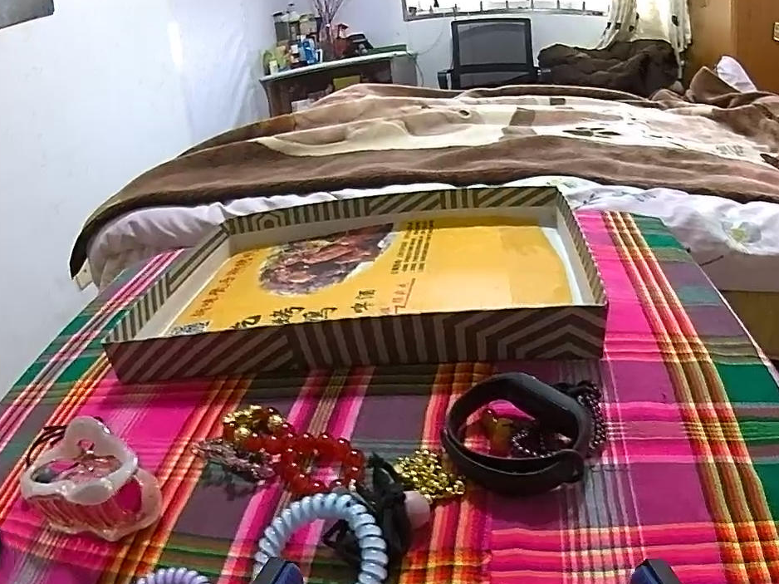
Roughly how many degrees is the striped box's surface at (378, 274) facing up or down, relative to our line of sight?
65 deg up.
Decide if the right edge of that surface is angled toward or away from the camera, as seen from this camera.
Toward.
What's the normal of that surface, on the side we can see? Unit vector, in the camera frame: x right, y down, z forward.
(-0.15, -0.88, -0.46)
